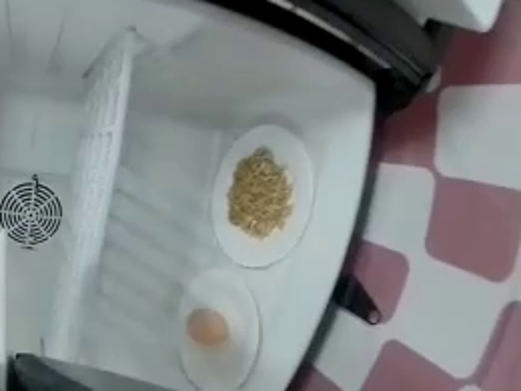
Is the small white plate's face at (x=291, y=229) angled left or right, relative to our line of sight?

left

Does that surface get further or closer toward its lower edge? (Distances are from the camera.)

closer

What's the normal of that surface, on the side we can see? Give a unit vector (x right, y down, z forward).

[-0.68, -0.15, -0.71]

